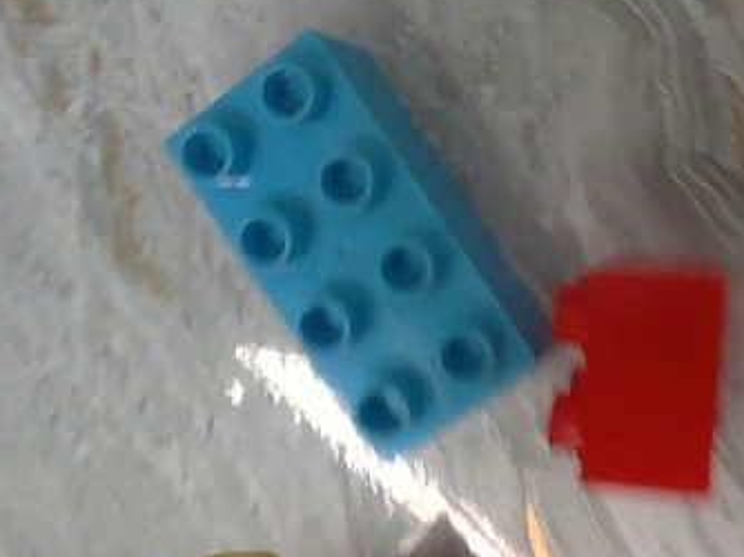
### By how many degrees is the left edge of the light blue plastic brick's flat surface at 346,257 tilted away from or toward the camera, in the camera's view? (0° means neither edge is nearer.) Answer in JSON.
{"direction": "away", "degrees": 25}

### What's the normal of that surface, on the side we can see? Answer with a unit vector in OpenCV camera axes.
(-0.40, 0.10, -0.91)

